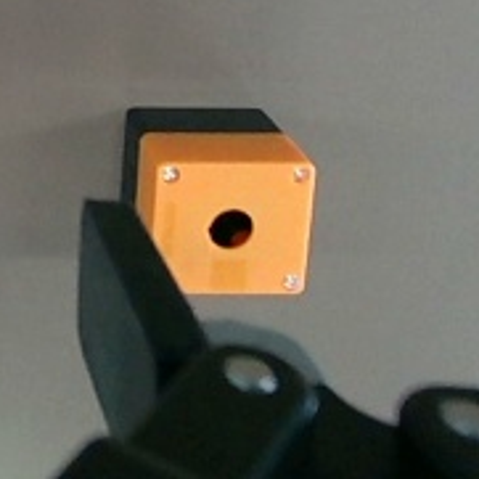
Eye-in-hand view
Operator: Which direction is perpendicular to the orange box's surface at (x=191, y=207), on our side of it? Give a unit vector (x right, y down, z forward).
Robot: (0.26, 0.54, -0.80)
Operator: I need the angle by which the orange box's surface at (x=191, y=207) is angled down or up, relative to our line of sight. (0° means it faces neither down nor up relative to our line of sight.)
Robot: 32° down
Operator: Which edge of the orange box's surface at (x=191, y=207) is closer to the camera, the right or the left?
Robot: left
